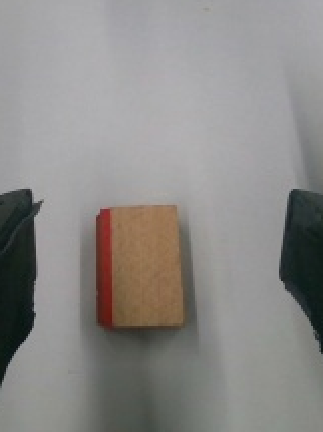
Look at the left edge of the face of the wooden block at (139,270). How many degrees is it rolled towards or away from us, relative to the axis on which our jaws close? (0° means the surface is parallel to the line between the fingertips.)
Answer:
4 deg away
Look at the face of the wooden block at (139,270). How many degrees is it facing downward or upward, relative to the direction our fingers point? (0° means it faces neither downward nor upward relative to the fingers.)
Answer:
38 deg up
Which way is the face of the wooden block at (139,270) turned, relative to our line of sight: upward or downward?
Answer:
up
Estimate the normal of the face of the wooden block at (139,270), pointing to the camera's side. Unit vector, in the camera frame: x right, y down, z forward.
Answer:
(0.01, -0.28, -0.96)
